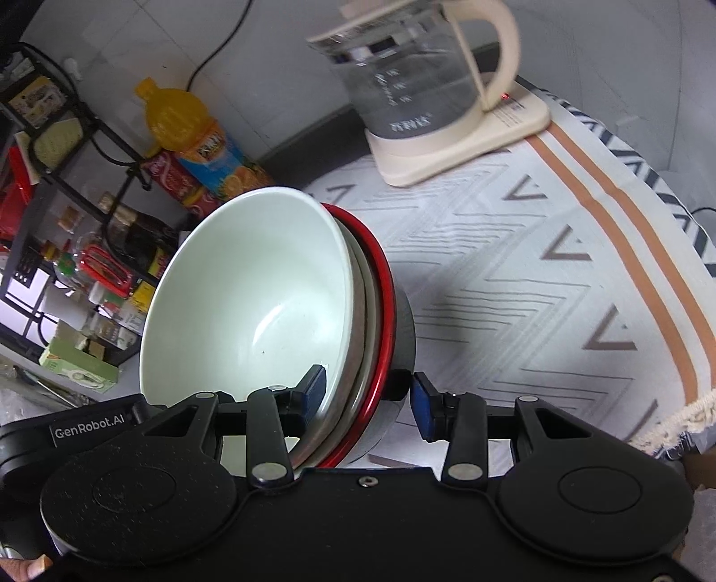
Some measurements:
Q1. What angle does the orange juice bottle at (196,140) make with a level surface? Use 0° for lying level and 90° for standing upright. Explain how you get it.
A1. Ends: upper (141,82); lower (253,200)
Axis, lower to upper (right, down, forward): x=-0.51, y=-0.54, z=-0.67
Up: x=-0.47, y=-0.45, z=-0.76
Result: 83°.

